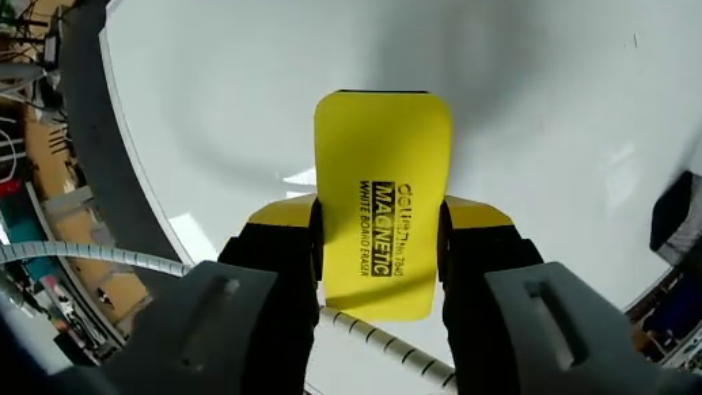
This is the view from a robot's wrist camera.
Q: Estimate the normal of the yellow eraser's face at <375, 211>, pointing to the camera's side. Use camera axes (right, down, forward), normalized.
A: (-0.13, 0.35, -0.93)
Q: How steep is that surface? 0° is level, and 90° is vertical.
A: 5 degrees
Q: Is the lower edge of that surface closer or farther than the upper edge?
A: farther
